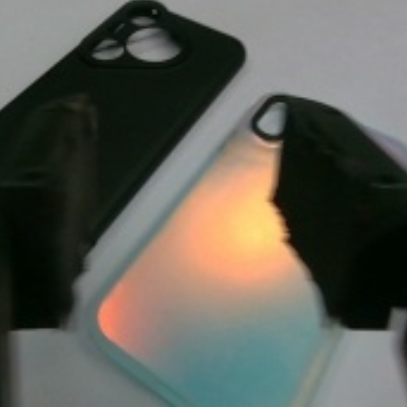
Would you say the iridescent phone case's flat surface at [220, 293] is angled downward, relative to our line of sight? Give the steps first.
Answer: Normal (right, down, forward): [0.11, -0.55, -0.83]
Result: Nope
